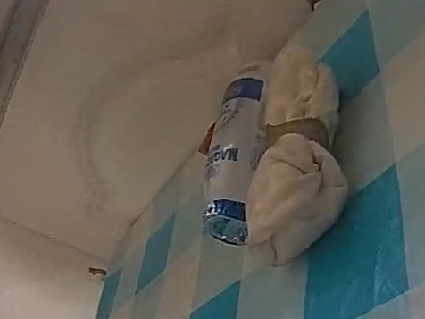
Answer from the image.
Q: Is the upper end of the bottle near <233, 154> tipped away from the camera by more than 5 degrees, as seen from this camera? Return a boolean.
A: True
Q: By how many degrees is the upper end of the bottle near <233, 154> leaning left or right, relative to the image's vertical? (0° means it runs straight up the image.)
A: Right by 10 degrees
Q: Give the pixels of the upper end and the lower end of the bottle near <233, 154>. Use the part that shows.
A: <248, 65> and <217, 243>
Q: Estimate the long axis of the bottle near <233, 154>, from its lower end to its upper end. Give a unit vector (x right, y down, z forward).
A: (0.17, -0.90, 0.41)
